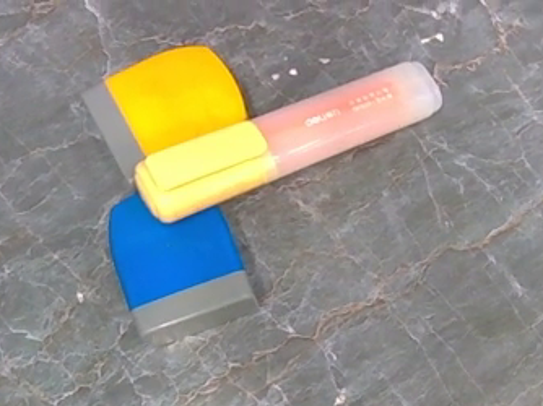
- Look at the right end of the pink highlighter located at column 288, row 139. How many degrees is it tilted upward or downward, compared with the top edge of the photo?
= 21 degrees up.
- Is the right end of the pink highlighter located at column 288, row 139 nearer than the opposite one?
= No.
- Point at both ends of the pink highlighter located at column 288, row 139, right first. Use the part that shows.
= column 437, row 83 and column 141, row 196
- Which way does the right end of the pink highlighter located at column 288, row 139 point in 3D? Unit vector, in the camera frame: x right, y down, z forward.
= (0.88, -0.37, 0.29)
